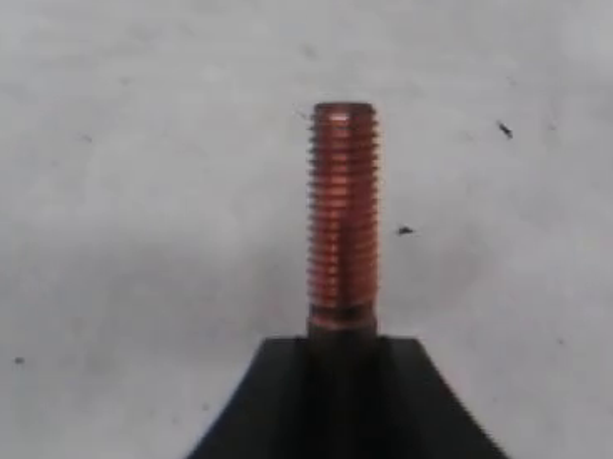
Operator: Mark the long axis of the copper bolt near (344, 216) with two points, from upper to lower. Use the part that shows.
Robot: (348, 102) and (341, 332)
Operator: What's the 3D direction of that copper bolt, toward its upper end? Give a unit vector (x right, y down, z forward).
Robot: x=0.03, y=-1.00, z=-0.07
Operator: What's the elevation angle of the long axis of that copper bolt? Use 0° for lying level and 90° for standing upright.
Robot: 2°.
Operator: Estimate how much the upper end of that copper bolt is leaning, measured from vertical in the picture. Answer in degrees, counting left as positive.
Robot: -2
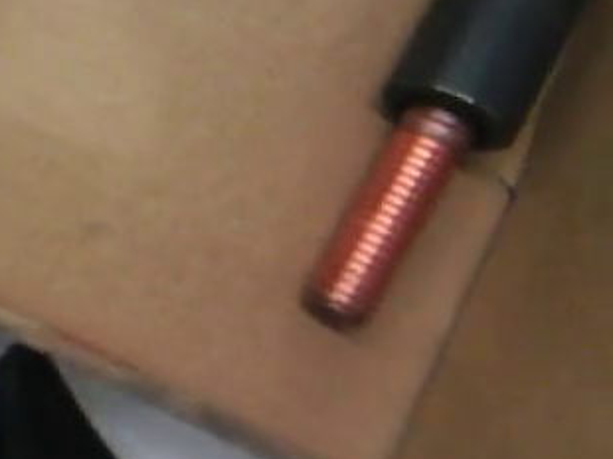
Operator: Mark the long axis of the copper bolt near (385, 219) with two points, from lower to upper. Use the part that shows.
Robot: (325, 323) and (447, 111)
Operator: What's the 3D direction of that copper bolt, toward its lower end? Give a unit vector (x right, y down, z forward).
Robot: x=-0.48, y=0.86, z=-0.18
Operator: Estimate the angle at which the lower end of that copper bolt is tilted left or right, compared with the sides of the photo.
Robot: Left by 30°.
